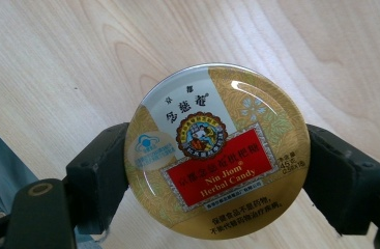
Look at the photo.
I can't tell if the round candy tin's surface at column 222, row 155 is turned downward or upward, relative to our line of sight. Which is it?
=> Downward
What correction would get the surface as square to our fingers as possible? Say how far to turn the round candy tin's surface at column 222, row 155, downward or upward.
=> Turn it downward by 6 deg
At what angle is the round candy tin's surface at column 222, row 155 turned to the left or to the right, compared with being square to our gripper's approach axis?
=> 0 deg
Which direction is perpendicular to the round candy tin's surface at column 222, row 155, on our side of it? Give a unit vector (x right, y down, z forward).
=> [-0.02, 0.21, -0.98]
